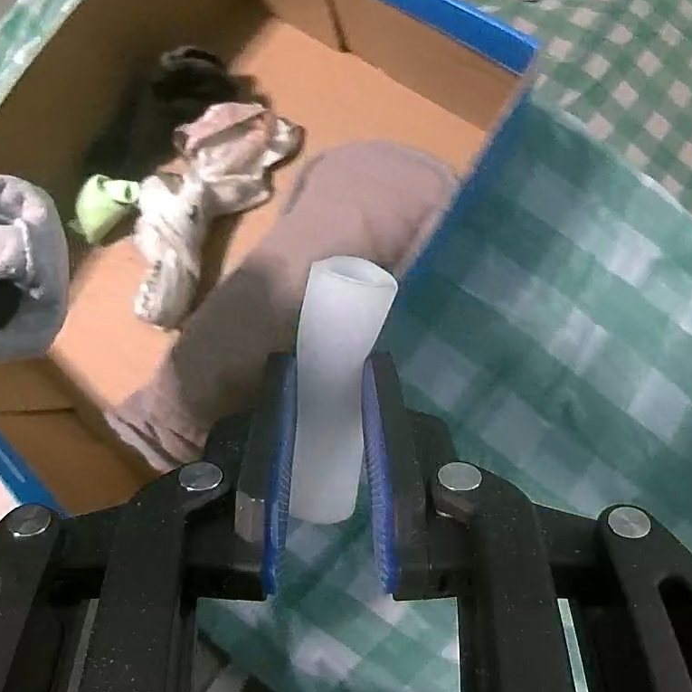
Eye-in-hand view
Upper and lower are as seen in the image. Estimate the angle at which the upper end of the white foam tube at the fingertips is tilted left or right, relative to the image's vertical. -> right by 6°
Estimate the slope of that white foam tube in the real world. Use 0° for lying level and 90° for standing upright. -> 26°
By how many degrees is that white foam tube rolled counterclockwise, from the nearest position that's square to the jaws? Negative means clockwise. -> -5
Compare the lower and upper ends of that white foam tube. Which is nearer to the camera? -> the upper end
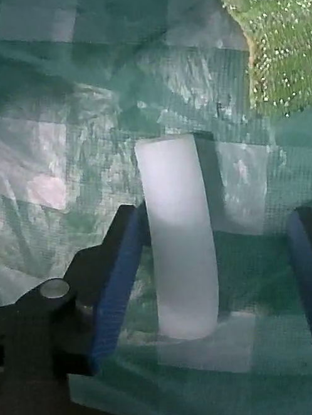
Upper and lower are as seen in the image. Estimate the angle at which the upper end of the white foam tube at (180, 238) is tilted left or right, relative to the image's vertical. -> left by 9°
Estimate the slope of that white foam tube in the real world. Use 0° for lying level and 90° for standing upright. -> 0°
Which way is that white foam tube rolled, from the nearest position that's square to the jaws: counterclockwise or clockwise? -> counterclockwise
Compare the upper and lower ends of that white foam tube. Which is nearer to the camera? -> the upper end
